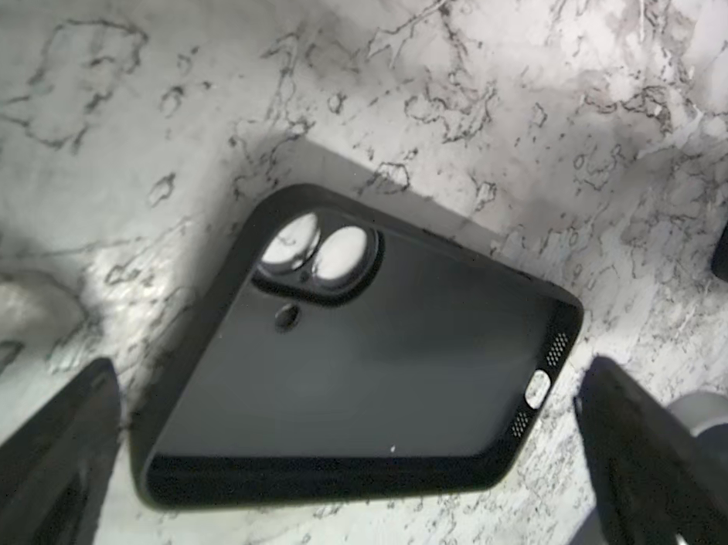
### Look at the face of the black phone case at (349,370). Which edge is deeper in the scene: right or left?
right

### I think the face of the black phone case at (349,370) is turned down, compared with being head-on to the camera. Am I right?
yes

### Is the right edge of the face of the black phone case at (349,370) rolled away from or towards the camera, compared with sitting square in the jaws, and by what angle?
30 degrees away

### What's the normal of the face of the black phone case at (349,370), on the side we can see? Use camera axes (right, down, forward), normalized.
[0.54, 0.50, -0.68]

